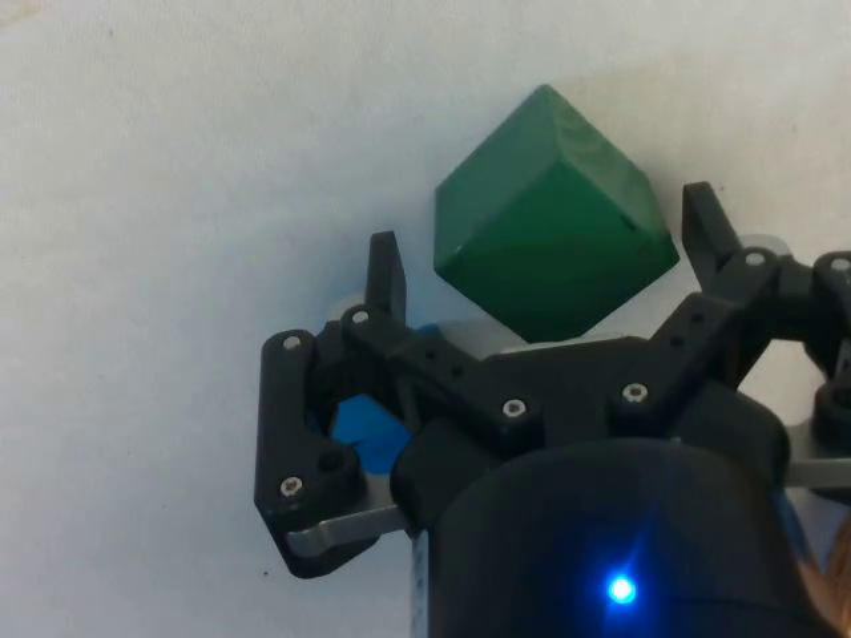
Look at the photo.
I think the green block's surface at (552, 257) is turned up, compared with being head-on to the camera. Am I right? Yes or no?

no

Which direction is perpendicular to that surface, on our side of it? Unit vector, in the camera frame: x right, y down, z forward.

(-0.05, 0.58, -0.81)

